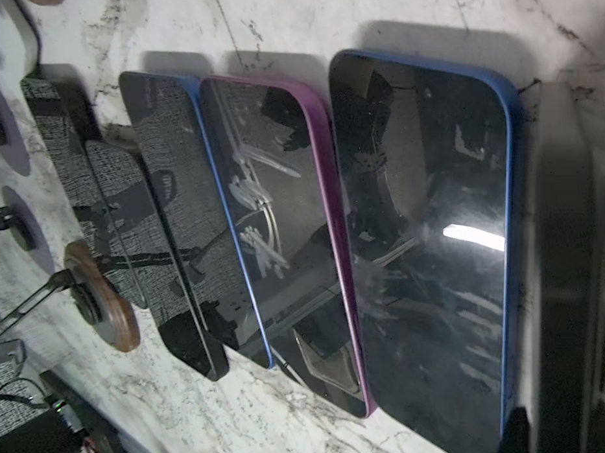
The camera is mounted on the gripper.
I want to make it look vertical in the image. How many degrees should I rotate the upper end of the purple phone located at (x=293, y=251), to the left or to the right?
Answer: turn it 14 deg right
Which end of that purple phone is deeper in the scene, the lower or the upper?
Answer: lower
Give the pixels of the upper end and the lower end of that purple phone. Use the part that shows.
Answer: (x=251, y=73) and (x=336, y=429)
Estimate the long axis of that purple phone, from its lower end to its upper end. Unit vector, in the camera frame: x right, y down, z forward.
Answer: x=-0.21, y=-0.89, z=-0.40
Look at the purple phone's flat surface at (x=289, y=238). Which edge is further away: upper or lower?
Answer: lower
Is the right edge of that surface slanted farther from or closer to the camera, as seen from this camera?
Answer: closer
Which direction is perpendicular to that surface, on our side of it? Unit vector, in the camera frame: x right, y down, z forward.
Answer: x=-0.79, y=0.39, z=-0.47
